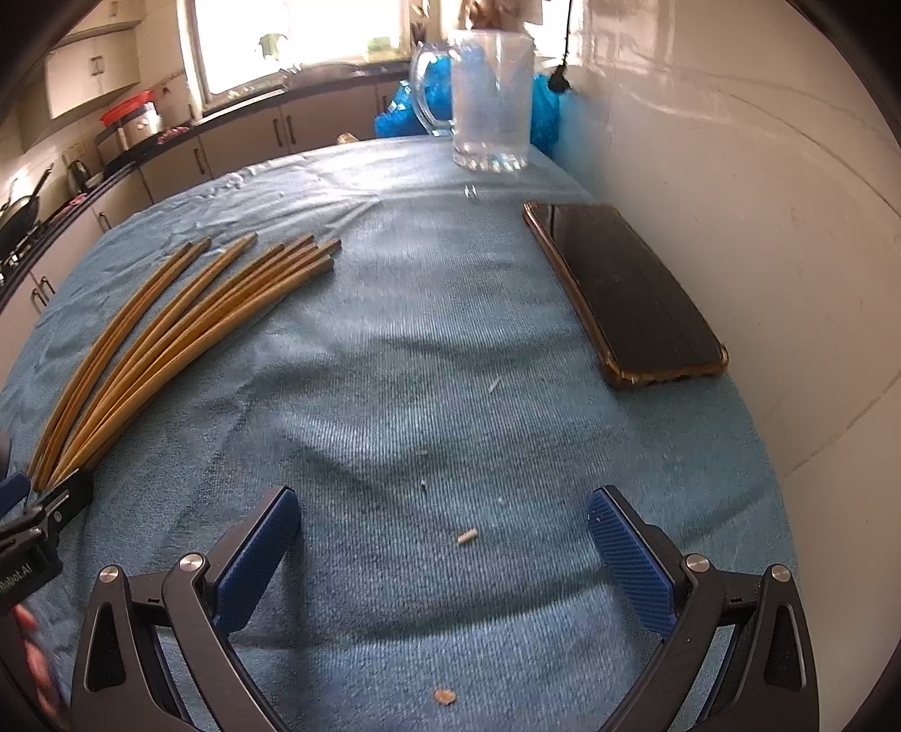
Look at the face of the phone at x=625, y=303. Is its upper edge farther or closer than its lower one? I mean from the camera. farther
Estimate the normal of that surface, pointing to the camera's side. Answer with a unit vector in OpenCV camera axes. [-0.07, -0.61, -0.79]
